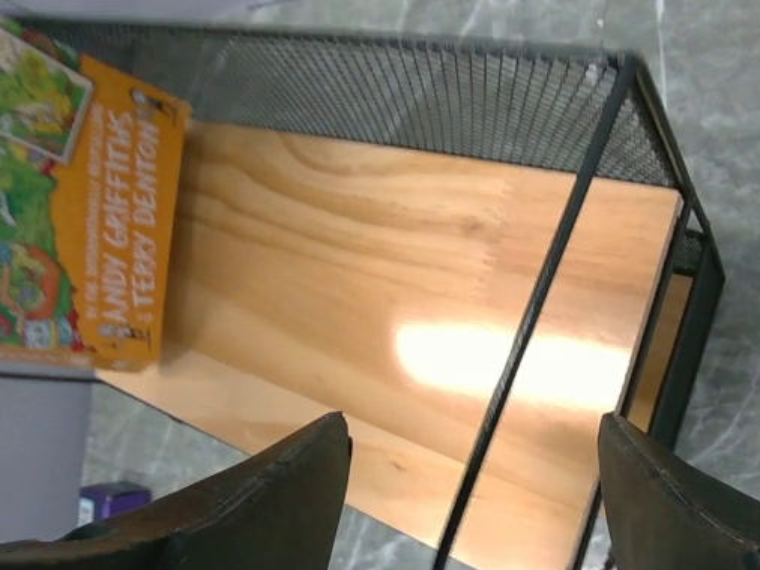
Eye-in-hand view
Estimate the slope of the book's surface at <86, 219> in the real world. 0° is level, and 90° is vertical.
85 degrees
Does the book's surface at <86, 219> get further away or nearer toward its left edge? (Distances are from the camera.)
nearer
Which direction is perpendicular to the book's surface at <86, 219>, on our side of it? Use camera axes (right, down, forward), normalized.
(0.74, 0.03, -0.67)
